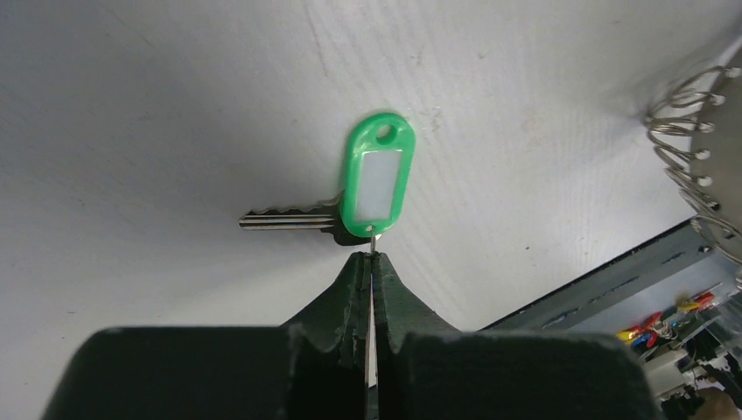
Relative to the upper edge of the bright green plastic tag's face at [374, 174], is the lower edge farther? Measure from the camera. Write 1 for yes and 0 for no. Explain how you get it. Normal (right, down, forward): [0.31, 0.67, -0.68]
Result: 1
